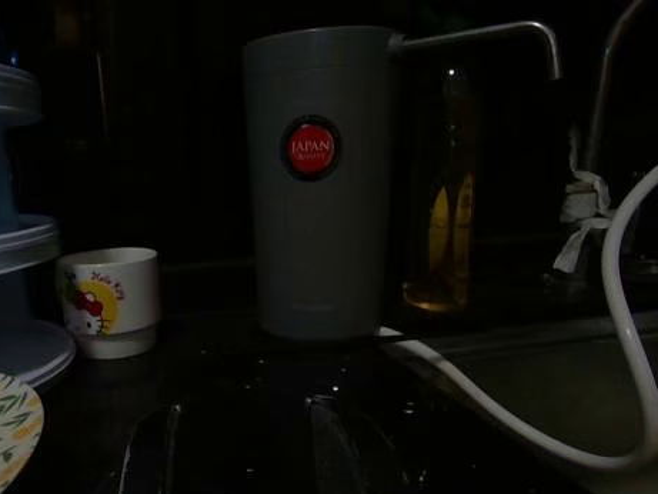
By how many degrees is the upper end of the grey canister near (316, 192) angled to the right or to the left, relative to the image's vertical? 1 degree left
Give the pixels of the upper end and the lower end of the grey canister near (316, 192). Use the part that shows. (312, 29) and (319, 339)
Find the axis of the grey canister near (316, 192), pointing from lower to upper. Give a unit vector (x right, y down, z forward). (-0.03, -0.98, -0.21)
